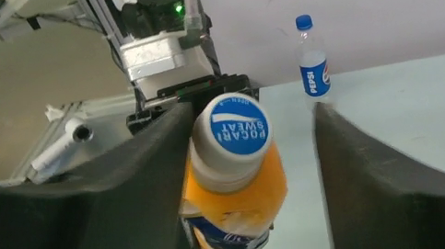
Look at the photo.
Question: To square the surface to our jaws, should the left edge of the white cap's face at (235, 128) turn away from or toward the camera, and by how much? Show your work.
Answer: Normal (right, down, forward): [0.31, -0.38, -0.87]
Line between the fingertips: [1.00, 0.00, -0.10]
Result: turn it 23 degrees away from the camera

